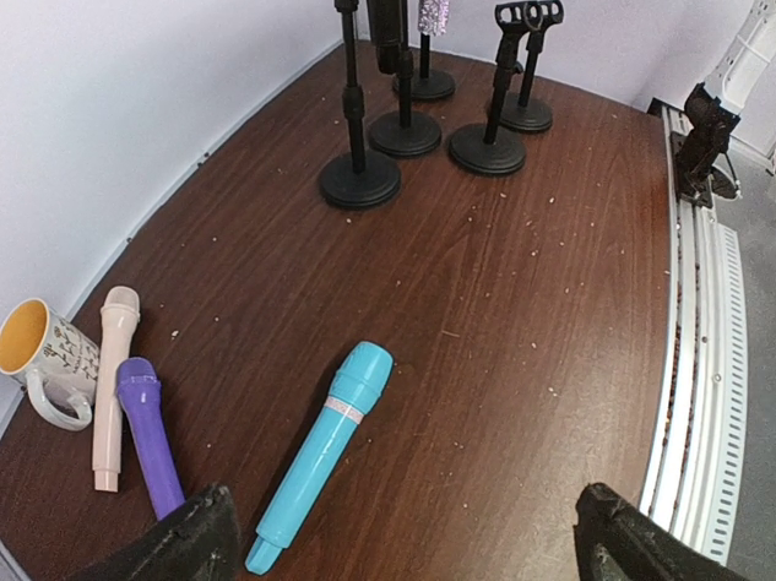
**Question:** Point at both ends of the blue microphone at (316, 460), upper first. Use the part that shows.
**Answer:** (379, 347) and (253, 573)

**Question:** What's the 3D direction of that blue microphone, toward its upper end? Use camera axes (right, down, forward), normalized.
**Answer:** [0.46, -0.79, 0.40]

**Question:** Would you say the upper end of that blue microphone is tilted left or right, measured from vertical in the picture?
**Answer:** right

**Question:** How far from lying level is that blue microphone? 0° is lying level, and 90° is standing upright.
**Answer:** 4 degrees

